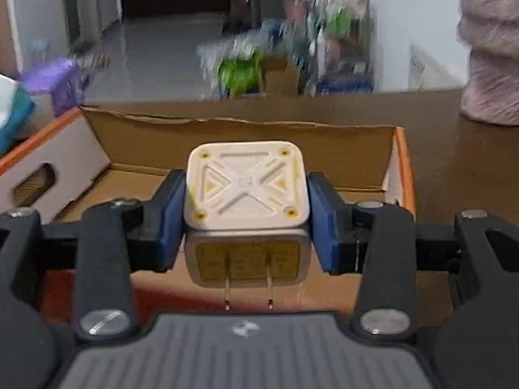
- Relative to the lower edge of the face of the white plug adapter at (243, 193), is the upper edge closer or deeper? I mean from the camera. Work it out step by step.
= Normal (right, down, forward): [-0.04, -0.68, -0.73]
Result: Deeper.
